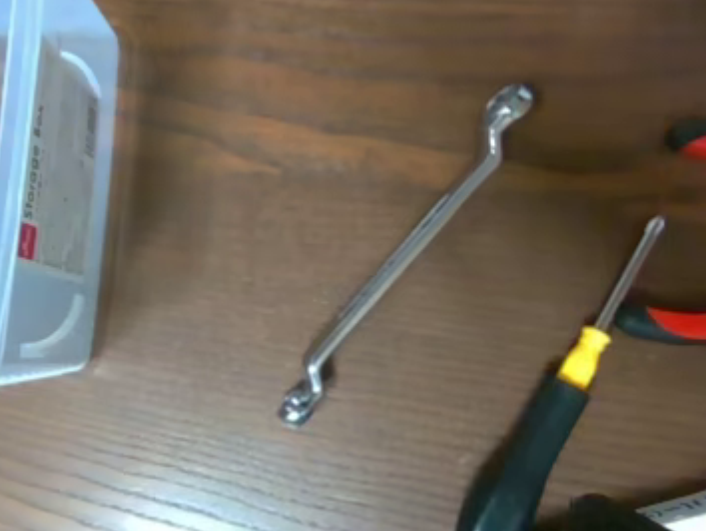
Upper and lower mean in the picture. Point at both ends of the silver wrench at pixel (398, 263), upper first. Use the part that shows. (539, 94) and (272, 413)
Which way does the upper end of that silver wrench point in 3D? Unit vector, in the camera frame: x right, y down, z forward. x=0.63, y=-0.77, z=0.08
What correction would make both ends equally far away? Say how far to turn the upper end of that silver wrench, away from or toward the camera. turn it toward the camera by 8°
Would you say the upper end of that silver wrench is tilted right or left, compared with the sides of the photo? right
